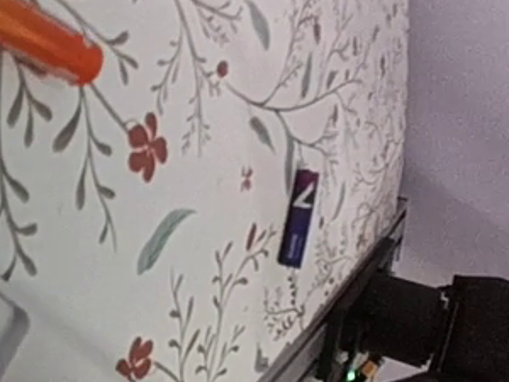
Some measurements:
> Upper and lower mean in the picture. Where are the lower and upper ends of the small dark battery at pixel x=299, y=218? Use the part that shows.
x=288, y=266 and x=308, y=170
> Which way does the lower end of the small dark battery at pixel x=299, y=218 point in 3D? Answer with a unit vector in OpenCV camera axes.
[-0.20, 0.97, -0.10]
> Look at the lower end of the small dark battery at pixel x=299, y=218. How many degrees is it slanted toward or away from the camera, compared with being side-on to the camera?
Toward the camera by 4 degrees
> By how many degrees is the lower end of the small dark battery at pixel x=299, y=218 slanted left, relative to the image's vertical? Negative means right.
11
